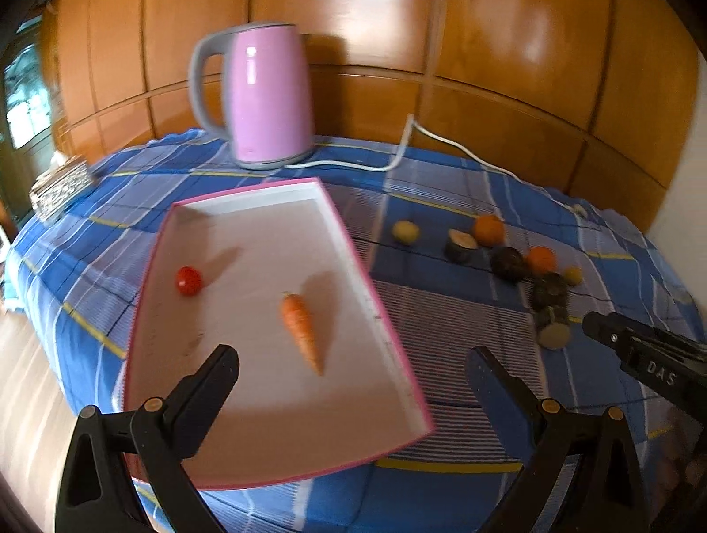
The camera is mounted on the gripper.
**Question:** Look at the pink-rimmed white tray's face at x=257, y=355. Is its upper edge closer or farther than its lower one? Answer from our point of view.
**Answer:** farther

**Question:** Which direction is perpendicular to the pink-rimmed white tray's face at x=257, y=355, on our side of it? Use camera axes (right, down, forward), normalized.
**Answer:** x=0.05, y=-0.71, z=-0.70

